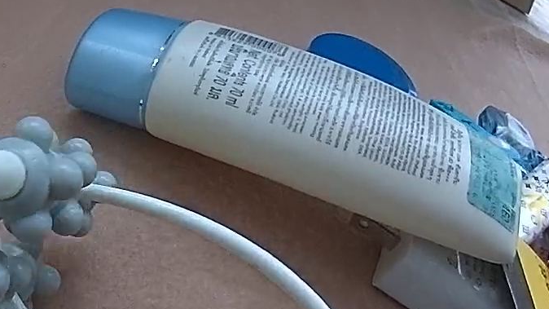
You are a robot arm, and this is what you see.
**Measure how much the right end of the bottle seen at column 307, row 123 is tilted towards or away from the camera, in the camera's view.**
towards by 4 degrees

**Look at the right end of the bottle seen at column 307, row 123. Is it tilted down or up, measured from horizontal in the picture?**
down

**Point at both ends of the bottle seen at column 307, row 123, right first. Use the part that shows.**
column 522, row 236 and column 74, row 43

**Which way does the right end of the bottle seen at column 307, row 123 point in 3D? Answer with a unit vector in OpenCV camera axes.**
x=0.92, y=0.37, z=-0.10

